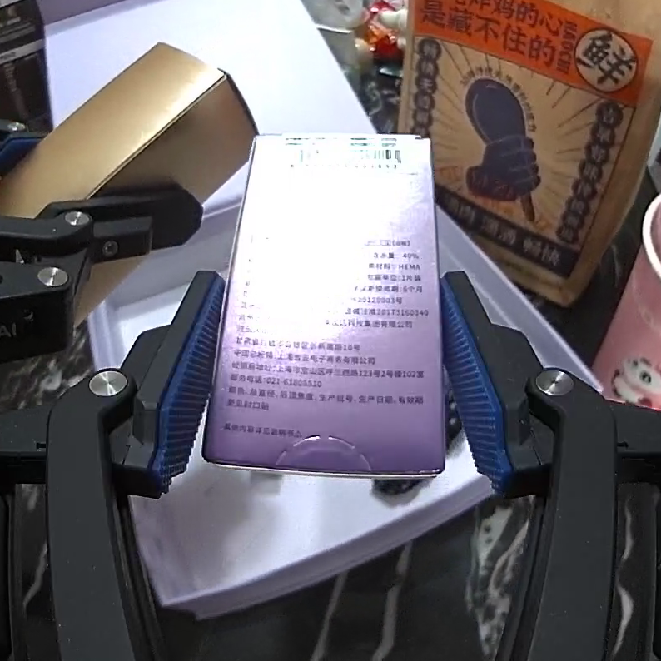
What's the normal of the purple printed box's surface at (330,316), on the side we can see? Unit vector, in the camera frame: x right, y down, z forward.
(-0.05, -0.31, -0.95)
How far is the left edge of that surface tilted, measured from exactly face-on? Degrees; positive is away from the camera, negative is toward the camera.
3
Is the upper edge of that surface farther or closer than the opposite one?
Farther.
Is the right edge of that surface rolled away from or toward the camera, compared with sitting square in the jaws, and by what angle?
3° toward.
